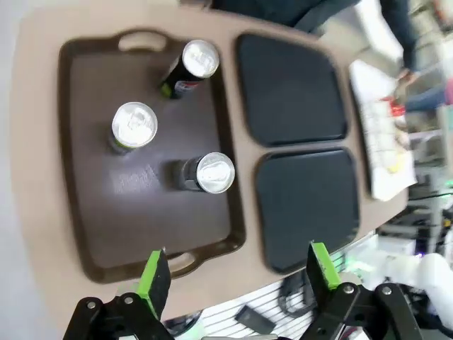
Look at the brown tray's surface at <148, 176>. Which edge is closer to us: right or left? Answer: the left edge
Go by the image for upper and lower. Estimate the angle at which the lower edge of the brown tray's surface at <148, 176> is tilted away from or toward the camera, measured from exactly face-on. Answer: toward the camera by 1°
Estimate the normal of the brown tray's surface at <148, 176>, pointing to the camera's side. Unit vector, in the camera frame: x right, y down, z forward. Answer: (0.47, -0.04, -0.88)
